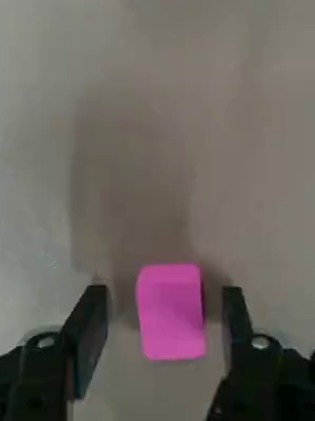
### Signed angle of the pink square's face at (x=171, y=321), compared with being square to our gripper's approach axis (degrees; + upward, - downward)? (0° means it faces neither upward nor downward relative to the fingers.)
-3

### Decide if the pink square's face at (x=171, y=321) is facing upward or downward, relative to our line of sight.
down

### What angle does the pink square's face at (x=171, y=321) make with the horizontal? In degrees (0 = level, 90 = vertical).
4 deg

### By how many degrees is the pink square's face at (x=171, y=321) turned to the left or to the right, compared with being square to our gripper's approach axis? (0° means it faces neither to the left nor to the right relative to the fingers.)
0 deg

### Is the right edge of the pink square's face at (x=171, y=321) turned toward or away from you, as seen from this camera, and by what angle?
toward by 3 deg

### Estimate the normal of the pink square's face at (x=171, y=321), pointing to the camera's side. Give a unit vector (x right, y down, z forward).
x=-0.08, y=0.26, z=-0.96

